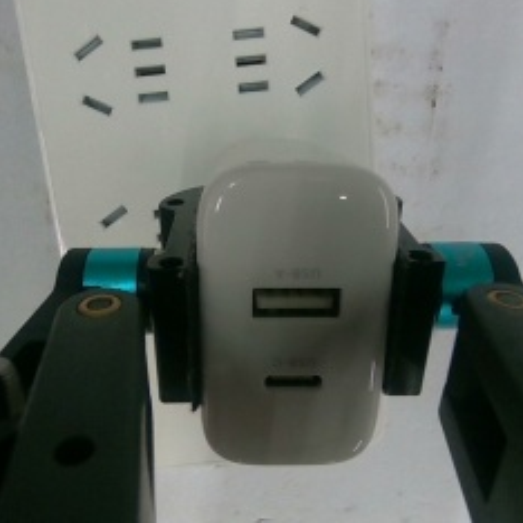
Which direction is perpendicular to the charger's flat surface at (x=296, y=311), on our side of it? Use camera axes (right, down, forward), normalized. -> [0.04, 0.26, -0.97]
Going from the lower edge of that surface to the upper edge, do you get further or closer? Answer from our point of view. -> Closer
